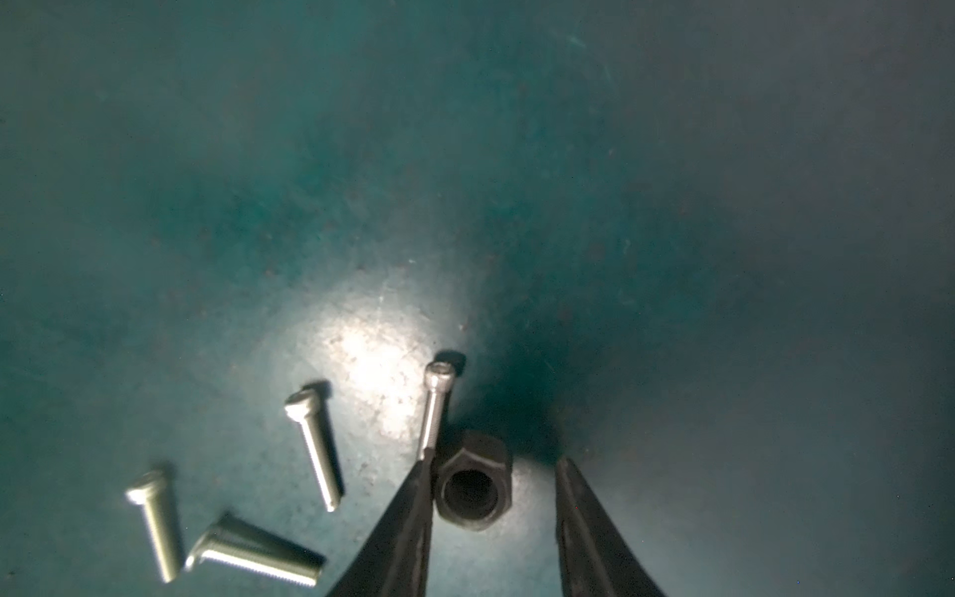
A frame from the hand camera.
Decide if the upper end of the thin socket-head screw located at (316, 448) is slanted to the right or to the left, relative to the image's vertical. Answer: Left.
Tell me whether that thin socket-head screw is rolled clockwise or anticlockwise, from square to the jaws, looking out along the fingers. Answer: Anticlockwise.
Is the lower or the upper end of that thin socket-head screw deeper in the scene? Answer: Lower.
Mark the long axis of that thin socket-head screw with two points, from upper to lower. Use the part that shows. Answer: (298, 391) and (336, 509)
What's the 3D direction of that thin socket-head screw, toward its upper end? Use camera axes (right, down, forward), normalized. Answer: [-0.18, -0.95, -0.25]
